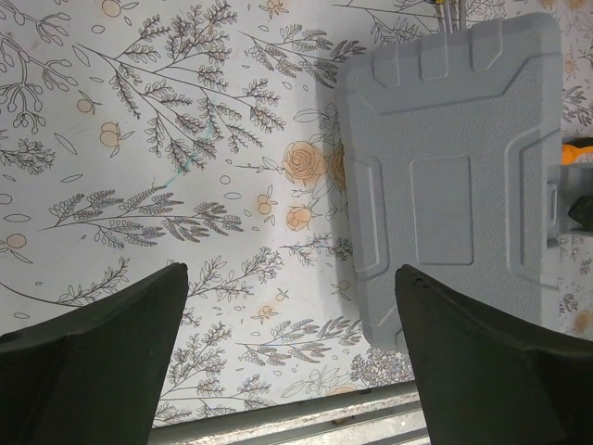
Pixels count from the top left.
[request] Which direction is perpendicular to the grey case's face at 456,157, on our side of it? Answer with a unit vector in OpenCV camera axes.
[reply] (-0.44, 0.23, -0.87)
